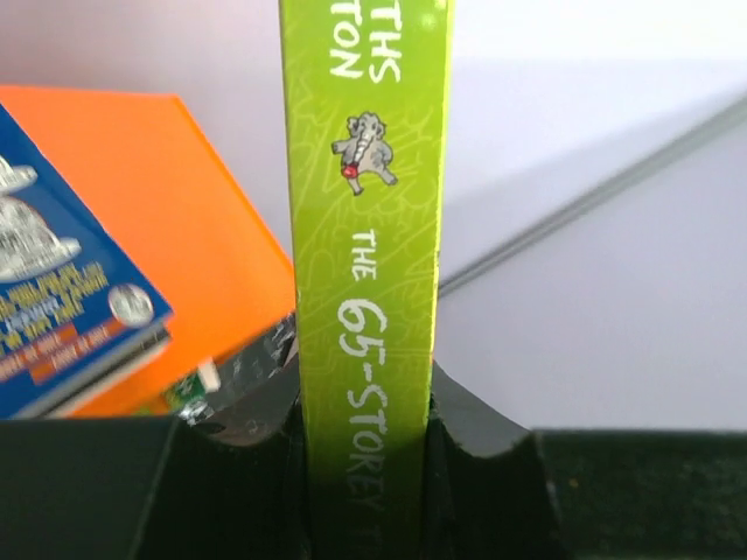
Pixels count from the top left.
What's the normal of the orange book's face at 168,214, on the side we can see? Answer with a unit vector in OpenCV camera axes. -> (0.70, -0.49, -0.52)
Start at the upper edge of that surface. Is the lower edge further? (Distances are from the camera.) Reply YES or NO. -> NO
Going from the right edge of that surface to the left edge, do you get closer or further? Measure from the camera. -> Closer
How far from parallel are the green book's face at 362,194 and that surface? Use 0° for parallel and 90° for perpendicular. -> 71 degrees
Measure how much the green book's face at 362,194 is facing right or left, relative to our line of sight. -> Left by 1 degree
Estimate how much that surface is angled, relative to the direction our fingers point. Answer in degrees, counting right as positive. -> 0
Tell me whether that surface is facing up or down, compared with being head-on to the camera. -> Down
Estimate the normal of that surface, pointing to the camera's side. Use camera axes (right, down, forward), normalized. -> (0.00, 0.33, -0.94)
